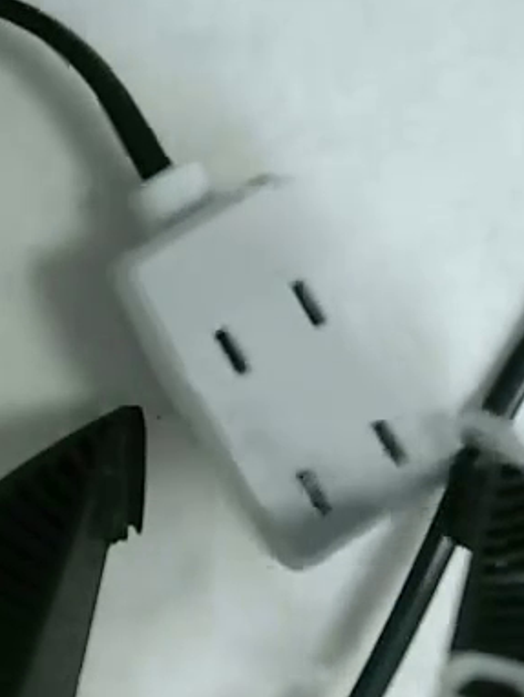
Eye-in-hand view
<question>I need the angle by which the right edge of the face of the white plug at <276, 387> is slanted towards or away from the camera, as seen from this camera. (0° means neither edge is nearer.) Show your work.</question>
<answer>Normal (right, down, forward): [0.20, -0.02, -0.98]
Result: 13° away</answer>
